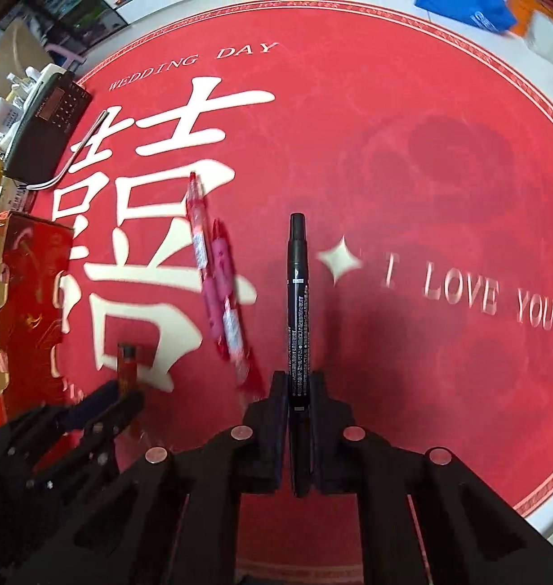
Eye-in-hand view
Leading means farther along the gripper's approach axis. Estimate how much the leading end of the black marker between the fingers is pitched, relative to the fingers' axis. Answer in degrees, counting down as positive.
-71
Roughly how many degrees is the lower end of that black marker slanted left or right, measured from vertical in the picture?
1 degree right
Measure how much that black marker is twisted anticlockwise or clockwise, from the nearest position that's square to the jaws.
1 degree anticlockwise
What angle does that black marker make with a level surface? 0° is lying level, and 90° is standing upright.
4 degrees
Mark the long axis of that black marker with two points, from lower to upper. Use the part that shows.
x=302, y=497 and x=296, y=213
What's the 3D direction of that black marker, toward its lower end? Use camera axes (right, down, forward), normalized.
x=0.01, y=0.99, z=-0.13
